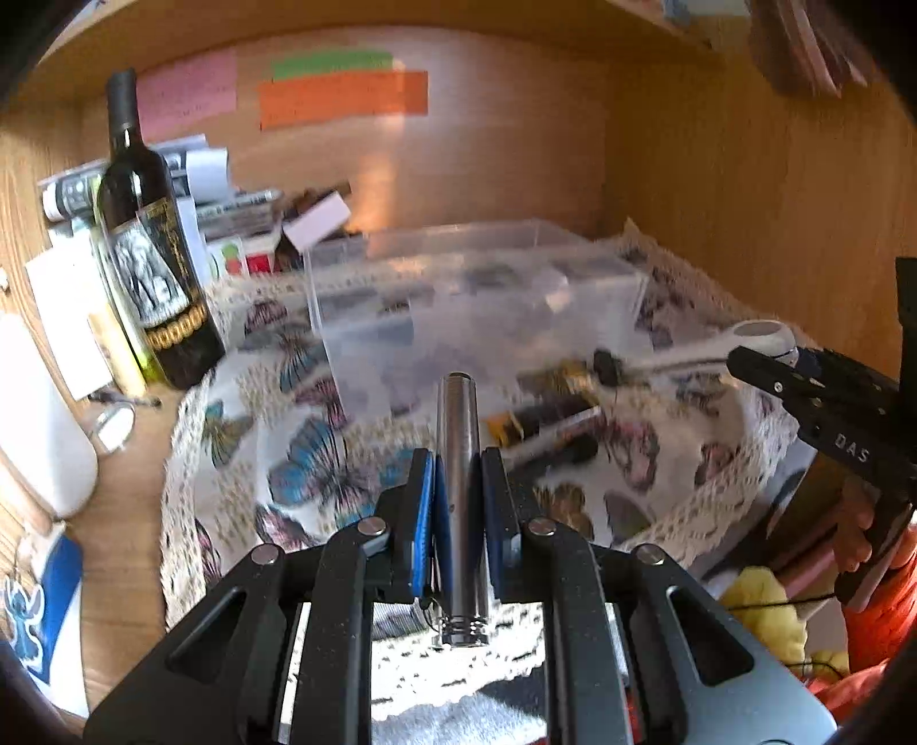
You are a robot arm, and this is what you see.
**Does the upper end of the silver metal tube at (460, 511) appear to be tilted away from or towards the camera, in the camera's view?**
Away from the camera.

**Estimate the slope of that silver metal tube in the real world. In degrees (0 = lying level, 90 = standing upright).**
3 degrees.

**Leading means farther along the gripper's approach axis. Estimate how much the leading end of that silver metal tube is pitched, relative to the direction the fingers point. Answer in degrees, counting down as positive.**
-26

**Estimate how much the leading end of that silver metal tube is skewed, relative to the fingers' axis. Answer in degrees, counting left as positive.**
0

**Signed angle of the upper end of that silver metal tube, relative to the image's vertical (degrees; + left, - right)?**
1

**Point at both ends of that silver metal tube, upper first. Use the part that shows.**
(458, 372) and (462, 648)

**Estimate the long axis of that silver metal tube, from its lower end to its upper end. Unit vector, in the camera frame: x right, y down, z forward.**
[-0.01, -0.67, 0.74]

